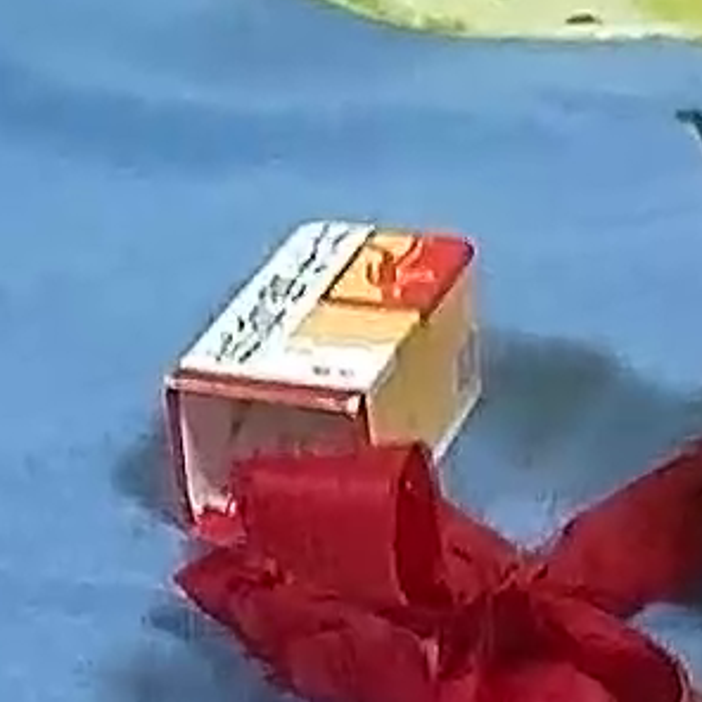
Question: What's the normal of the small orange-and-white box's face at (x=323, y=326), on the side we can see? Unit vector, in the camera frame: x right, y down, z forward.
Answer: x=-0.08, y=-0.84, z=-0.54

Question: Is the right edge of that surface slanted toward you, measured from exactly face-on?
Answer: Yes

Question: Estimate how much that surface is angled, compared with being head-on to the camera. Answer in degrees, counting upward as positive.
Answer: 59

